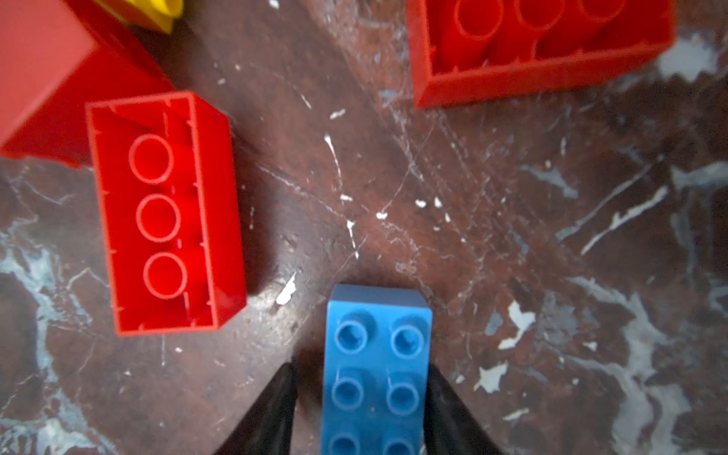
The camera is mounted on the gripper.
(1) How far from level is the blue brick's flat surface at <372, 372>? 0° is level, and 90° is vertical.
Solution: 4°
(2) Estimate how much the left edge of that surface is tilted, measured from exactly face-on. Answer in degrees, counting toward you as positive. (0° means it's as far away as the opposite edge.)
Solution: 2
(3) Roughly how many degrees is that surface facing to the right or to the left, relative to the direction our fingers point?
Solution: To the left by 3°
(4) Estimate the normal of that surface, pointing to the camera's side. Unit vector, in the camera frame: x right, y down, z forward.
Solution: x=0.01, y=0.00, z=-1.00
